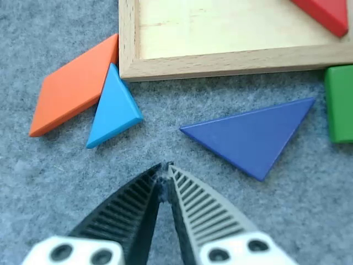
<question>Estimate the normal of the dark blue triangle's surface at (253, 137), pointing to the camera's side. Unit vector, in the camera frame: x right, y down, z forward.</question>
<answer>(-0.17, -0.07, -0.98)</answer>
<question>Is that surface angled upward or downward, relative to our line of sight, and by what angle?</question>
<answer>Upward by 3°</answer>
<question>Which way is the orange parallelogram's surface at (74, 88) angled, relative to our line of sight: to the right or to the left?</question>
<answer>To the left</answer>
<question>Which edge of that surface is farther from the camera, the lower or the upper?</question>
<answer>The upper edge</answer>
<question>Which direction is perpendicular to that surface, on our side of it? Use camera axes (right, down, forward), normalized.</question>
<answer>(-0.18, -0.07, -0.98)</answer>
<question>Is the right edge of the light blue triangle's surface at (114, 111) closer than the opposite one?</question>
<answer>Yep</answer>
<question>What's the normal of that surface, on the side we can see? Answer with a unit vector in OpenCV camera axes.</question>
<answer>(-0.17, -0.06, -0.98)</answer>
